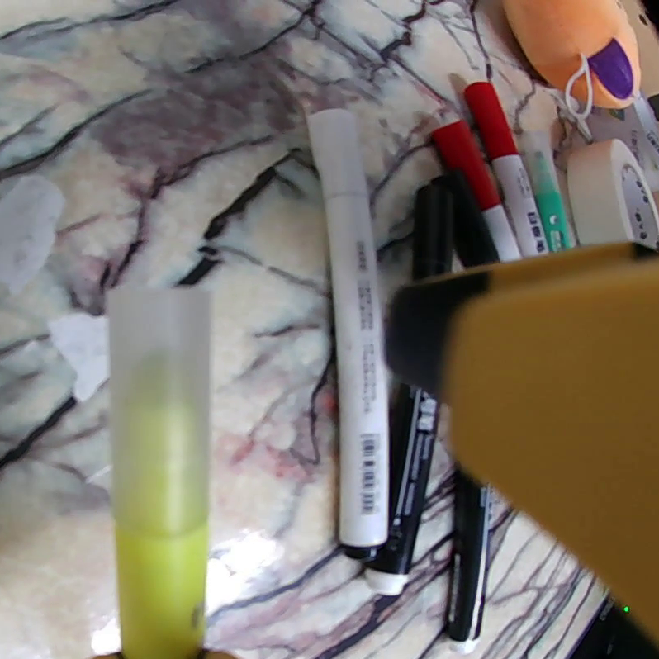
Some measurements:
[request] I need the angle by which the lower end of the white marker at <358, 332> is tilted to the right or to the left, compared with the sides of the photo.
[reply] right by 4°
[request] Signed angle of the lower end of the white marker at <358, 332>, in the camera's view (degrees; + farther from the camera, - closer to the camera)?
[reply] -6
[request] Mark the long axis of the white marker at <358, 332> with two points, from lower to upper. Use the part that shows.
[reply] <360, 559> and <331, 109>
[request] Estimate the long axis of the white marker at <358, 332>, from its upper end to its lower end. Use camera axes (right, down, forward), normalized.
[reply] [0.05, 0.99, -0.09]
